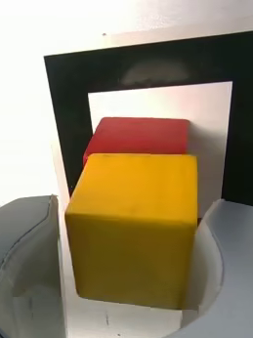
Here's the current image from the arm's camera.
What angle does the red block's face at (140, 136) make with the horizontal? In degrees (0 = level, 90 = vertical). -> 87°.
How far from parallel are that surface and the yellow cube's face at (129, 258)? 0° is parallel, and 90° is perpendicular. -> 86°.
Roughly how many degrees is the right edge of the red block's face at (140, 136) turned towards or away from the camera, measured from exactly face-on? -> 3° away.
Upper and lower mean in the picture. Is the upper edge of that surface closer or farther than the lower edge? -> Farther.
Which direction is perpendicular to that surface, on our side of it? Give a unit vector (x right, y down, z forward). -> x=0.01, y=-0.89, z=-0.45
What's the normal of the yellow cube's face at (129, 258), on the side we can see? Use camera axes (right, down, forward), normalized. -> x=-0.18, y=0.38, z=-0.91
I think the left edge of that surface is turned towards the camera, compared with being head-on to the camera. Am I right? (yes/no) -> No.
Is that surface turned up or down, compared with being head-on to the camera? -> Down.
